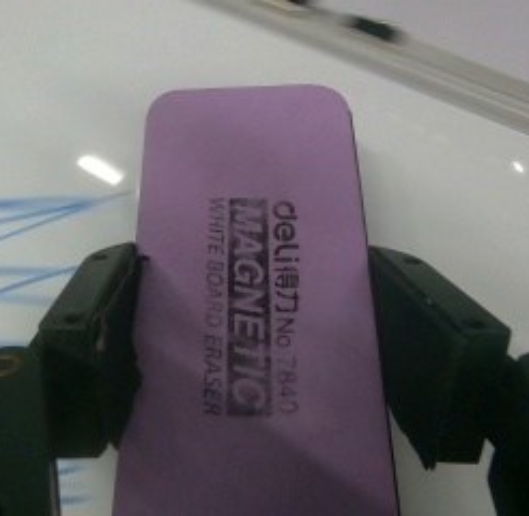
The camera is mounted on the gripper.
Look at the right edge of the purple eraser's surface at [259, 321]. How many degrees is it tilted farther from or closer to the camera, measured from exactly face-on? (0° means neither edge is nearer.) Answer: farther by 2°
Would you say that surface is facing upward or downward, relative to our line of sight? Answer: up
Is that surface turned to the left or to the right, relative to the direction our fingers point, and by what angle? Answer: left by 6°
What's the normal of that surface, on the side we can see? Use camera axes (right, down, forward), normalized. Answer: (0.05, -0.35, -0.94)
